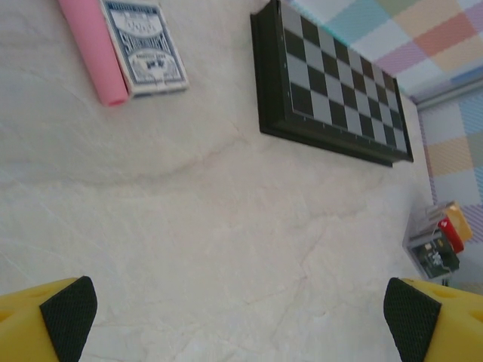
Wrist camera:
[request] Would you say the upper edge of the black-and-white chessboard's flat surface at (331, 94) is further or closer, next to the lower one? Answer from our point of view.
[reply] Further
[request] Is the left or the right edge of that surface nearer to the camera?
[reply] Left
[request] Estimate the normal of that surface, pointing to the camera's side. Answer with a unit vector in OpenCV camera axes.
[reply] (0.62, -0.22, -0.75)
